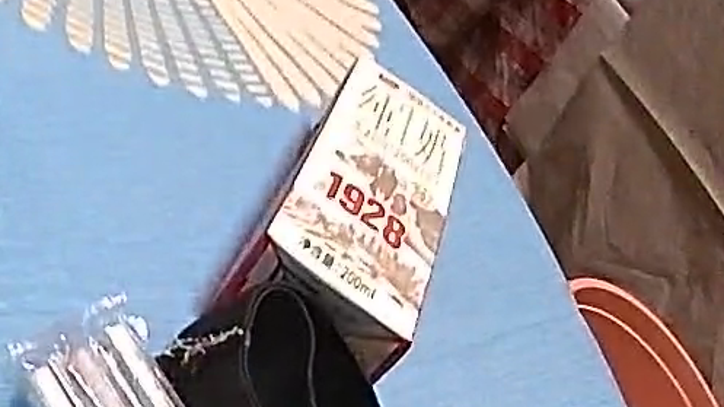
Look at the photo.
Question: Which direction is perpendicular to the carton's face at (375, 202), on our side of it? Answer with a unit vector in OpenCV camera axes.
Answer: [0.55, -0.65, -0.53]

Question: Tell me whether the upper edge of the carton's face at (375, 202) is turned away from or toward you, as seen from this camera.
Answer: Away from me

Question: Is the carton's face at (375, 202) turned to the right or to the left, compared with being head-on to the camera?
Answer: To the right

